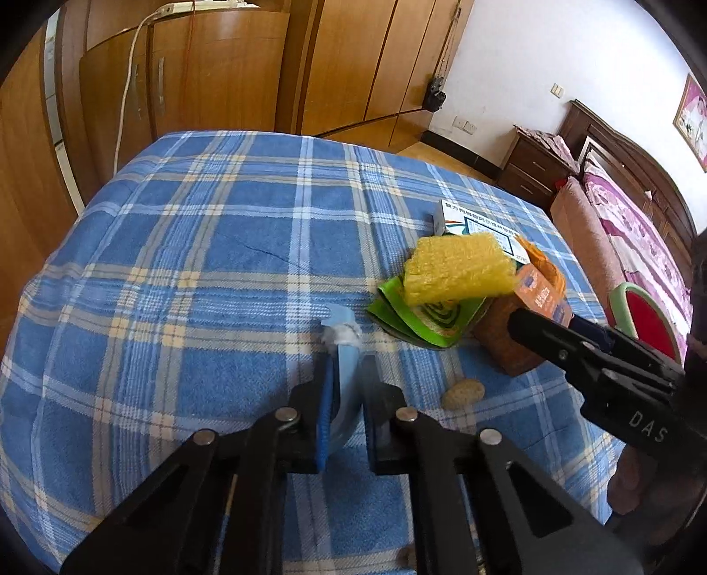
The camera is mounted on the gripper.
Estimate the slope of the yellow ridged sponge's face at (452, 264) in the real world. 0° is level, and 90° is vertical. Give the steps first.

Normal (right, down, forward): [-0.19, -0.85, -0.49]
Up: [0.22, -0.60, -0.77]
Result: 32 degrees

